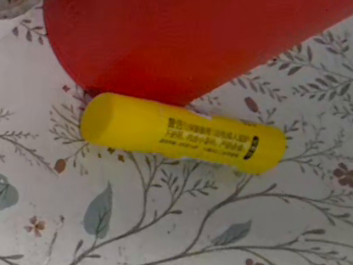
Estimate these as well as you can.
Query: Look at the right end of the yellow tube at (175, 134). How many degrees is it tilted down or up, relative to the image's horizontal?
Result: down by 11 deg
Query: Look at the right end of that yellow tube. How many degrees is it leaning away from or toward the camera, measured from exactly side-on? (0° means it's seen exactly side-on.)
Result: away from the camera by 40 deg
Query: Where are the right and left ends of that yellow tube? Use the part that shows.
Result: (283, 155) and (83, 115)
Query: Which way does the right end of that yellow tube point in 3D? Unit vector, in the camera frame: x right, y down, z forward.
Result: (0.74, 0.23, 0.63)
